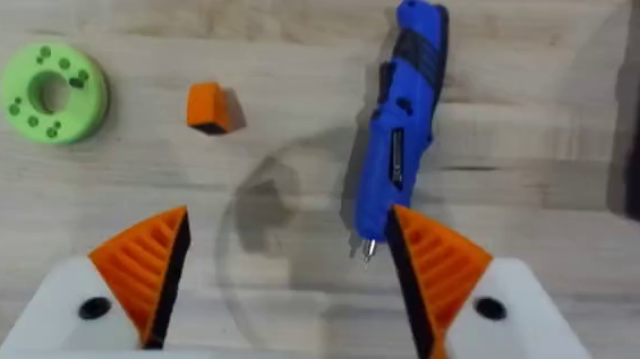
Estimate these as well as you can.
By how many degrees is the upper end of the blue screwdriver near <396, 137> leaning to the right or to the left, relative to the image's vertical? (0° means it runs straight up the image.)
To the right by 16 degrees
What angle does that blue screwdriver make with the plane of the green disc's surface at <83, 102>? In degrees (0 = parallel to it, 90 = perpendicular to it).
3 degrees
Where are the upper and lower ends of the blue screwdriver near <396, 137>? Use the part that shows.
<435, 2> and <361, 256>
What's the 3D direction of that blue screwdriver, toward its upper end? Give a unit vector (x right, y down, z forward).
(0.27, -0.96, 0.04)
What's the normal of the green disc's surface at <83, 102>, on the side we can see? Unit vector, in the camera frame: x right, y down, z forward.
(0.07, 0.03, -1.00)
